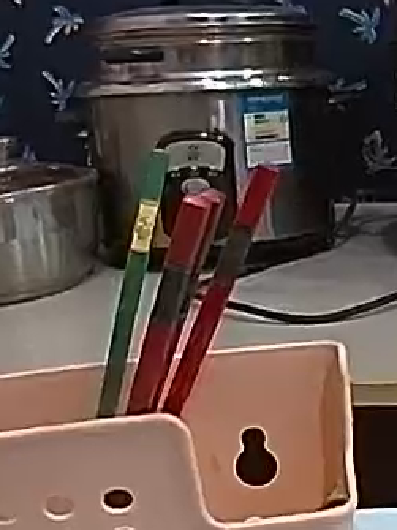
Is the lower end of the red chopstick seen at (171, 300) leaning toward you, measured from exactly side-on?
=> no
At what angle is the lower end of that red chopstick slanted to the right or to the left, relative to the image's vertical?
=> 17 degrees to the left
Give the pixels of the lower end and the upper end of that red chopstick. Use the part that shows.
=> (138, 415) and (206, 186)
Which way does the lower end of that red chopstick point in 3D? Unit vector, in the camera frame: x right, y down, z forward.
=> x=-0.24, y=0.81, z=0.54
